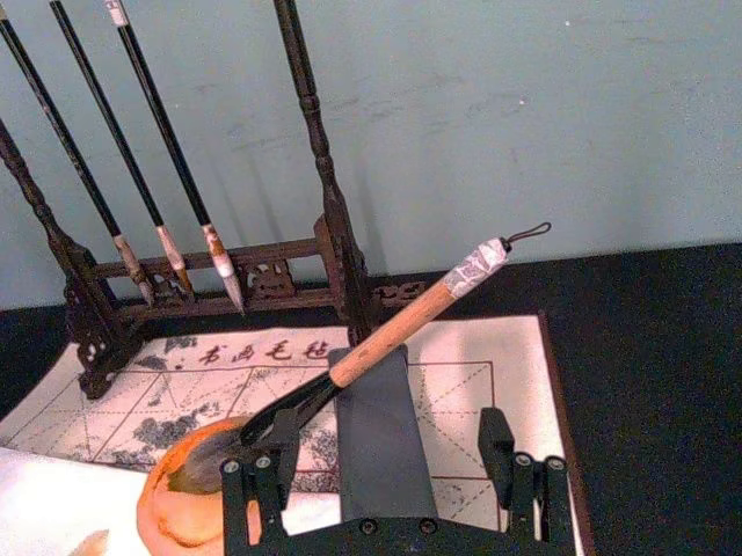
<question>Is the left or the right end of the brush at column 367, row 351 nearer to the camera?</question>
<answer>Right</answer>
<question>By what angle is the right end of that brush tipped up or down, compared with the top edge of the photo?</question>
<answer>Up by 36 degrees</answer>
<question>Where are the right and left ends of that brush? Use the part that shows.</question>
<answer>column 546, row 220 and column 171, row 493</answer>
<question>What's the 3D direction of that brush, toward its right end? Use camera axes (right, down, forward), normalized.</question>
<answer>x=0.71, y=-0.58, z=-0.40</answer>
